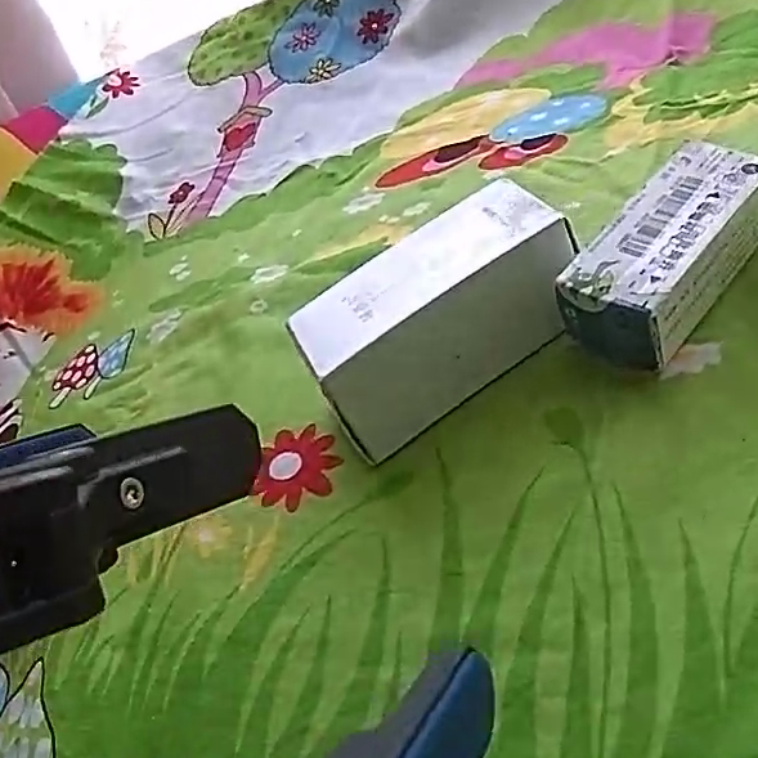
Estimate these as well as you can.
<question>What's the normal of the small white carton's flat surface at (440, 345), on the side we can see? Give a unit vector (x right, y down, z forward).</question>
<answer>[0.30, 0.42, -0.86]</answer>
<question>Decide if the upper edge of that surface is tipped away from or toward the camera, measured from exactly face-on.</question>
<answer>Toward the camera.</answer>
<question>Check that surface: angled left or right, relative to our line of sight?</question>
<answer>Right.</answer>
